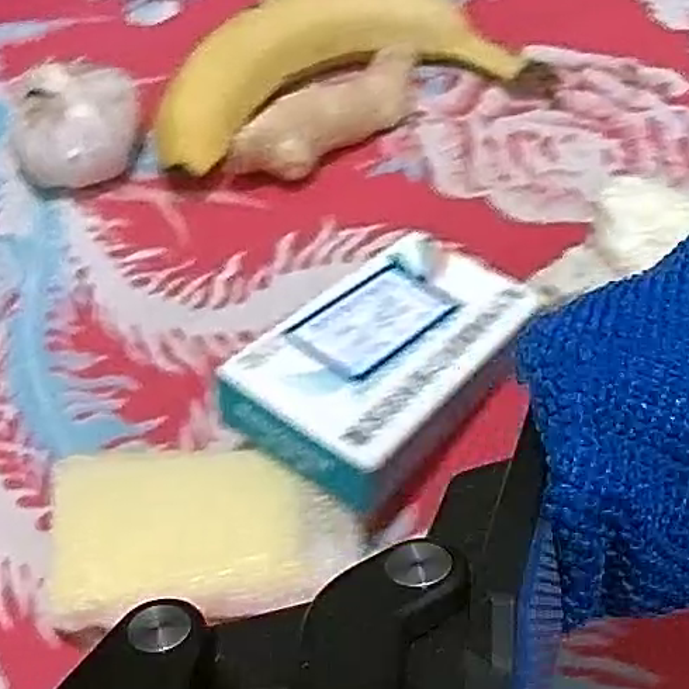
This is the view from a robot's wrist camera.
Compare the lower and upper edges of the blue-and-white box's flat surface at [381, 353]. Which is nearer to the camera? Lower
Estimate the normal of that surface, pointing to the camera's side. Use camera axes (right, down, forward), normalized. x=0.05, y=-0.75, z=-0.66
